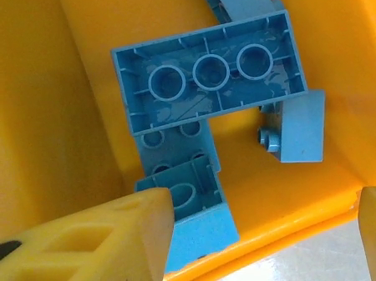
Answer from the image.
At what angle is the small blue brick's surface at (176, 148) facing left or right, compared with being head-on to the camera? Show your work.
Normal (right, down, forward): (-0.02, 0.22, -0.98)
Result: 3 degrees left
